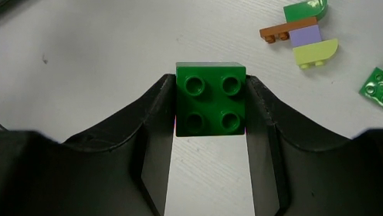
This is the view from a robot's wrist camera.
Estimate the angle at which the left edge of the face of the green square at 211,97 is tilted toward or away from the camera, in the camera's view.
Toward by 5 deg
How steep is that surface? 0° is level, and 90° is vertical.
27 deg
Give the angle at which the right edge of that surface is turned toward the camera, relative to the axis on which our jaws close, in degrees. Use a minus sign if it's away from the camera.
-6
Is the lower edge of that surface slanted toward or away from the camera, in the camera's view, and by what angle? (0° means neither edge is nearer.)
Away by 6 deg
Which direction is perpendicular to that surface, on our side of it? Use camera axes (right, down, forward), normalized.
(0.02, 0.14, -0.99)
